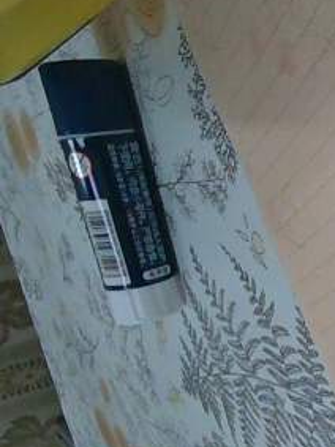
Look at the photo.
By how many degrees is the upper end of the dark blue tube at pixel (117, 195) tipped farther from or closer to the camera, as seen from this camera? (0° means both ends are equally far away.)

Closer by 6 degrees.

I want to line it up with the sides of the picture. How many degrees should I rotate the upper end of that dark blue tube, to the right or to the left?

Turn it right by 16 degrees.

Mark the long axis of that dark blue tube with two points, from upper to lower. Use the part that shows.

(77, 59) and (153, 319)

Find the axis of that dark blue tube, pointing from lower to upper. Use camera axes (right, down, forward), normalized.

x=-0.21, y=-0.97, z=-0.14

